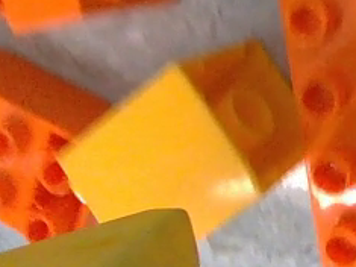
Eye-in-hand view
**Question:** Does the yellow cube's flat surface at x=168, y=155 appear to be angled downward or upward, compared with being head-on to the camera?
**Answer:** Down.

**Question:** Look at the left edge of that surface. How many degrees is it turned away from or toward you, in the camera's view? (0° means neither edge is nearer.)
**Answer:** Away by 38 degrees.

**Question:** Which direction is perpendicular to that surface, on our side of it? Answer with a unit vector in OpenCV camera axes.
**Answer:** [-0.58, 0.28, -0.76]

